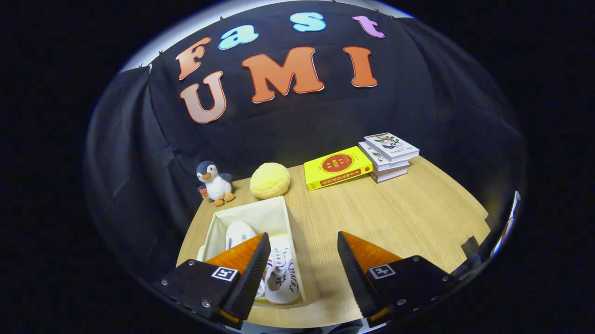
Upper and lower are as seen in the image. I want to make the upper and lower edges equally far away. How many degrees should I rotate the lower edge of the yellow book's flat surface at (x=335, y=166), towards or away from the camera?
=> turn it 53 degrees away from the camera
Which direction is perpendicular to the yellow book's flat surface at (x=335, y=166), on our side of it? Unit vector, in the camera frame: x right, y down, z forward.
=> (-0.36, -0.78, -0.52)
